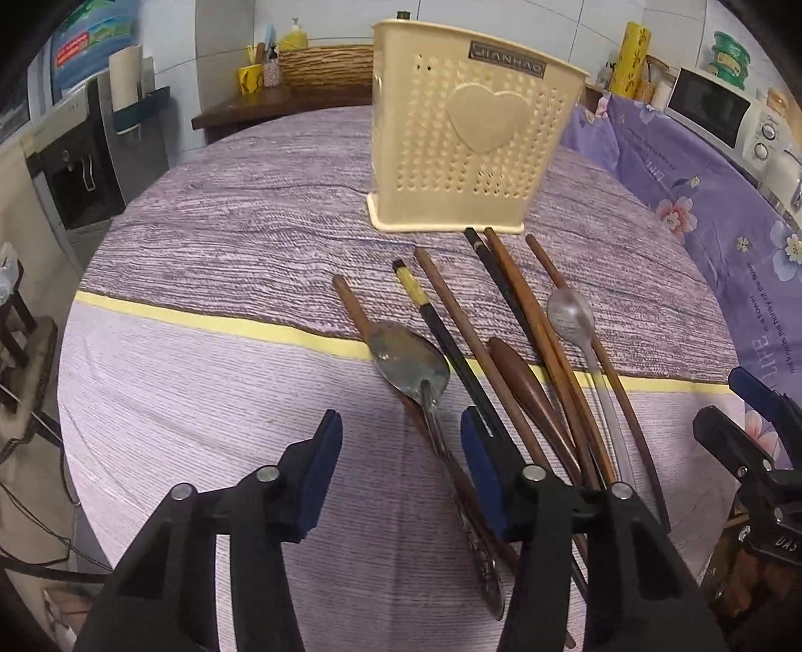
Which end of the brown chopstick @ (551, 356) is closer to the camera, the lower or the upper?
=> Lower.
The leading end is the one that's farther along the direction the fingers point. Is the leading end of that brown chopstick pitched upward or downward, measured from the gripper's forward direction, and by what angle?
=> Up by 40 degrees.
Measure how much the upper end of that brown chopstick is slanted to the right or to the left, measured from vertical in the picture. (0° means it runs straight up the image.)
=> Left by 22 degrees.
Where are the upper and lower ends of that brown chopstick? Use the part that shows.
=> (489, 228) and (594, 490)
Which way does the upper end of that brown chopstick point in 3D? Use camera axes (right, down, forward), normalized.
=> x=-0.13, y=-0.80, z=0.59
